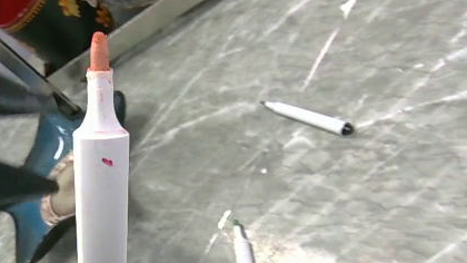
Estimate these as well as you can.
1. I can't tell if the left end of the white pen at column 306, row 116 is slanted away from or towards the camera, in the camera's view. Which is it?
away
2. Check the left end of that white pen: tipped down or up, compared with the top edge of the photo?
up
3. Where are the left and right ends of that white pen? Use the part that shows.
column 260, row 102 and column 354, row 132
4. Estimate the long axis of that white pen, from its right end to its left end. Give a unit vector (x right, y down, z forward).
[-0.68, -0.29, 0.68]
